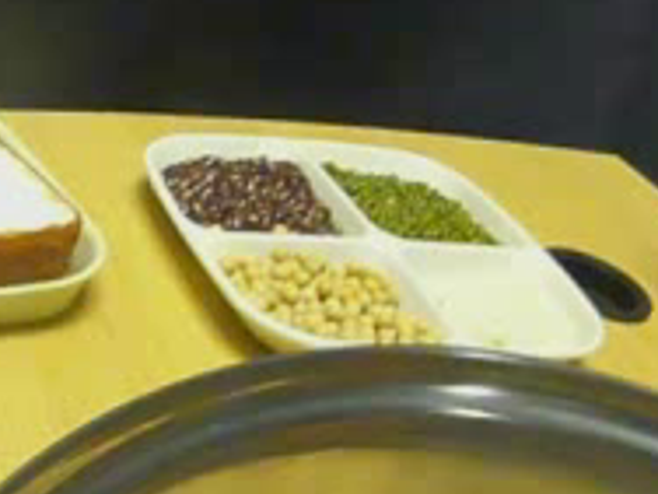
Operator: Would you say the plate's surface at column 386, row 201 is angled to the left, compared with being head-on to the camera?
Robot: no
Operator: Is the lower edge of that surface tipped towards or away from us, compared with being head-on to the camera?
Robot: towards
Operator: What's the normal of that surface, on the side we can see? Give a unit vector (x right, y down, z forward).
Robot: x=0.23, y=-0.88, z=-0.43
